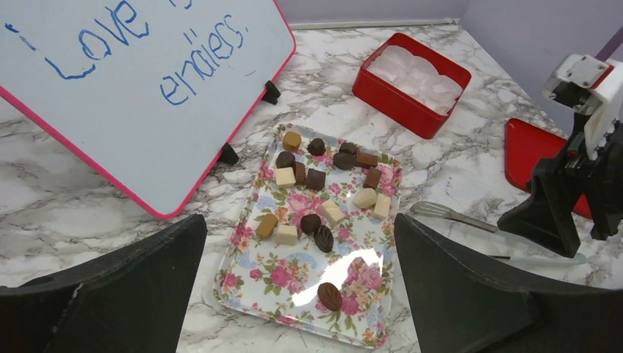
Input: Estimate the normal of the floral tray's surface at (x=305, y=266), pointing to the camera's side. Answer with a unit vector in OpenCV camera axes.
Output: [0.21, -0.54, -0.81]
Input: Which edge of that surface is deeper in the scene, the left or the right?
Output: right
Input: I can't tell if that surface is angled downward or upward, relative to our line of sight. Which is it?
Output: up
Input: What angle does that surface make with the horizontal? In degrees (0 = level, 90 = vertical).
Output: 1°
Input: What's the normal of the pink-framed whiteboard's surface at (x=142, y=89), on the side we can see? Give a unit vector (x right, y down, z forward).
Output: [0.81, -0.05, -0.58]
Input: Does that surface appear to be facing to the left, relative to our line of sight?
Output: no
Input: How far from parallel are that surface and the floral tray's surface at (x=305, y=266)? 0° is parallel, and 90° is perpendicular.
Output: 48°
